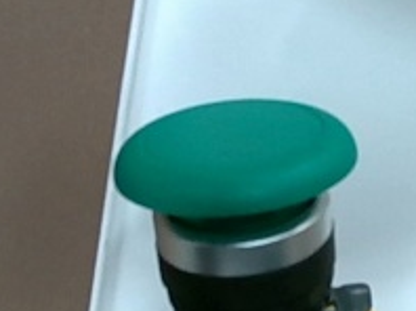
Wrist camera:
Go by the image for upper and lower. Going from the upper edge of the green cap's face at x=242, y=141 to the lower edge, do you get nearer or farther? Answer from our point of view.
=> nearer
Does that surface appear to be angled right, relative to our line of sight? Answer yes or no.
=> no
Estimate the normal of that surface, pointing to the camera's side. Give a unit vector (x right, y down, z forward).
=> x=-0.11, y=-0.86, z=-0.50
